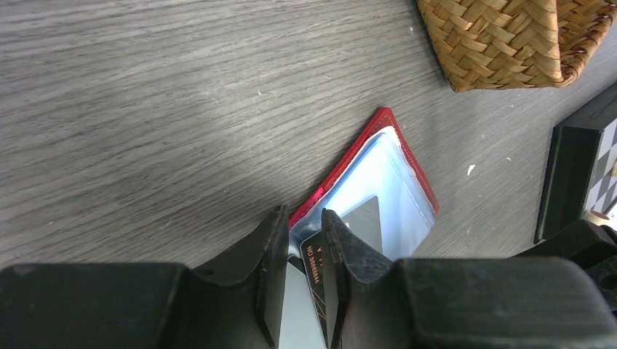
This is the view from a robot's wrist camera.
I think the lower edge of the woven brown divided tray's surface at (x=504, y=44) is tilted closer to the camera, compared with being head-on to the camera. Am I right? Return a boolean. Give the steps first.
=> Normal (right, down, forward): (-0.52, 0.80, -0.28)
Result: False
